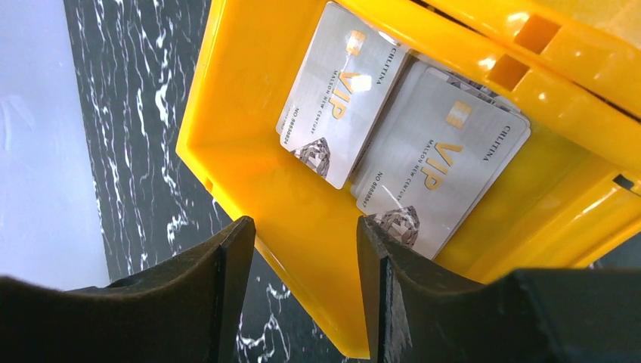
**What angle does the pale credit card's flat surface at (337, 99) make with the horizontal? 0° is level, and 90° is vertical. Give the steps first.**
Normal (right, down, forward): [-0.55, 0.23, -0.80]
Up: [-0.62, 0.19, -0.76]
Result: 5°

